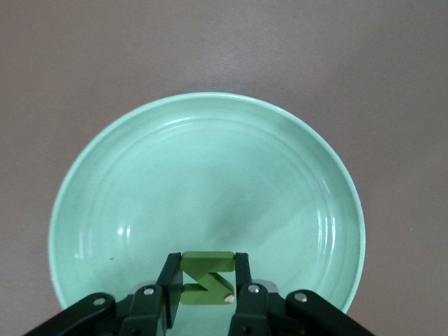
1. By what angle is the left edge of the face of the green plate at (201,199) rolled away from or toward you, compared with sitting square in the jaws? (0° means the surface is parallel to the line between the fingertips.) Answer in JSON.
{"direction": "toward", "degrees": 1}
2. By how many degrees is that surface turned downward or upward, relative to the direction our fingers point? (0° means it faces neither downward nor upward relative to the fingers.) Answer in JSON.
{"direction": "down", "degrees": 1}
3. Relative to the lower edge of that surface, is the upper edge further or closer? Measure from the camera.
closer
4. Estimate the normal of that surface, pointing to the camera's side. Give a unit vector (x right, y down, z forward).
[0.03, 0.13, -0.99]
